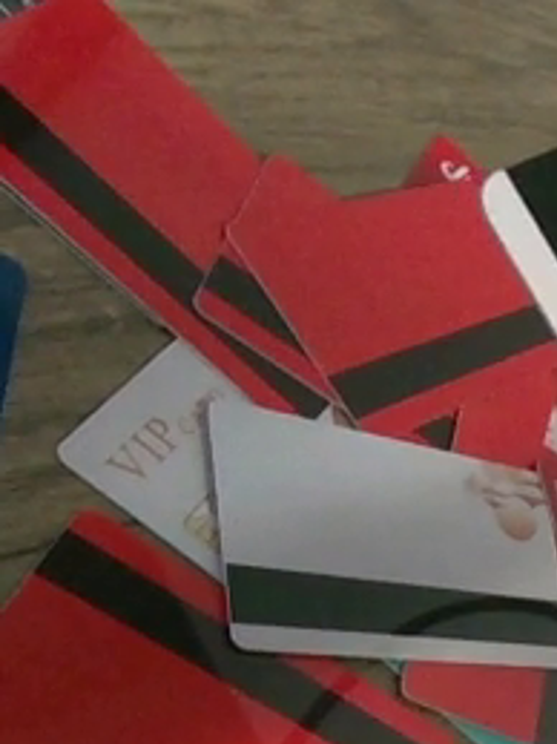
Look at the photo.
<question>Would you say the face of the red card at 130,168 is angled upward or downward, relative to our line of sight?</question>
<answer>up</answer>
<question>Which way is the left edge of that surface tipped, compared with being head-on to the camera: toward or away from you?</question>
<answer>toward</answer>
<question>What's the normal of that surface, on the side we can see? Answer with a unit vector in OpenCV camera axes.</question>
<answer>x=0.50, y=-0.44, z=-0.75</answer>
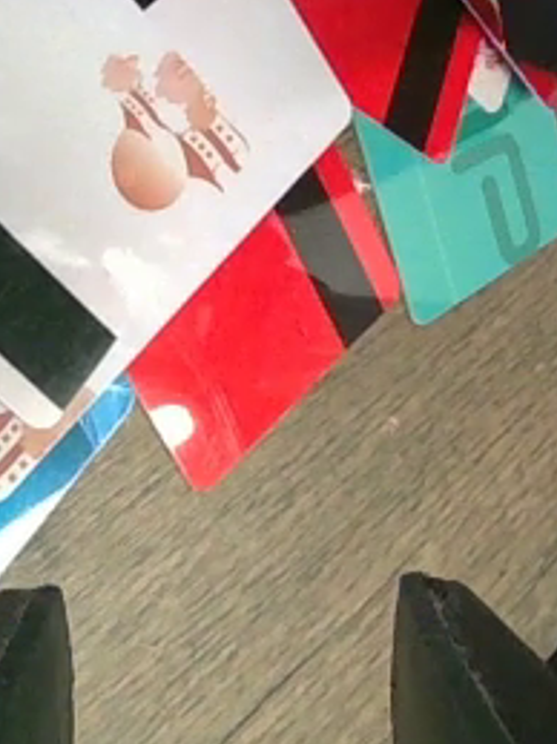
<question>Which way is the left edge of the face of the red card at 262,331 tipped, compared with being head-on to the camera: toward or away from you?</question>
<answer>toward</answer>
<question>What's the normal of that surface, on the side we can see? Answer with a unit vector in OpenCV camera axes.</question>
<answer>x=0.67, y=0.09, z=-0.74</answer>
